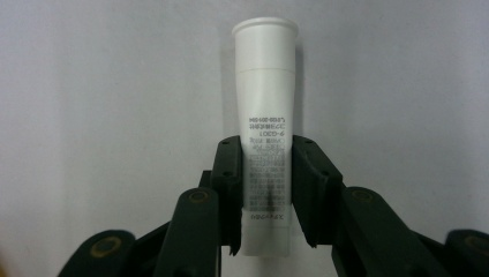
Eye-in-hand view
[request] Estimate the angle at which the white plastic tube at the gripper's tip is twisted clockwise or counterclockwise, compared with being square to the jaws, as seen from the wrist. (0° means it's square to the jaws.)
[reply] 1 deg CCW
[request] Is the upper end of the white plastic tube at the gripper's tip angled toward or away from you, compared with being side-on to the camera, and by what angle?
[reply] 8 deg toward
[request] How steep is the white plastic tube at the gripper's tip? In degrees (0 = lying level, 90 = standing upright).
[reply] 8 deg
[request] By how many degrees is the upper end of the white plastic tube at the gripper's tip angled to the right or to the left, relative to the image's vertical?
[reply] 0 deg
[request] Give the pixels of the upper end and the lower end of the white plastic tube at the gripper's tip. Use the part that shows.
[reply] (266, 17) and (267, 256)
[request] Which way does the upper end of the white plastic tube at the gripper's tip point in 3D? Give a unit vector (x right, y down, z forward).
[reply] [-0.01, -0.99, -0.12]
